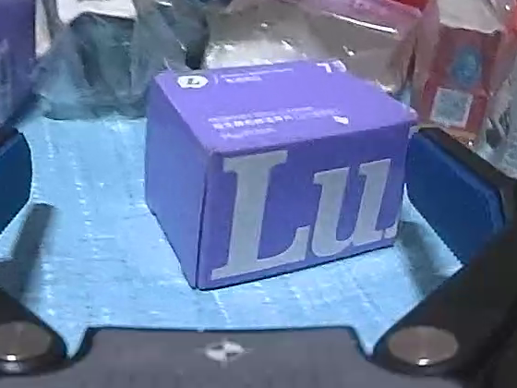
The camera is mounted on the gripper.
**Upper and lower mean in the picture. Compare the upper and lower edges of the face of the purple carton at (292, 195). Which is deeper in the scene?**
Lower.

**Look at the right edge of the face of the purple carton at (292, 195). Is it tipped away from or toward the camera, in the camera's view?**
Away.

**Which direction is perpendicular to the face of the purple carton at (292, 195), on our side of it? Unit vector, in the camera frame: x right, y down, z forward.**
x=0.40, y=0.56, z=-0.73

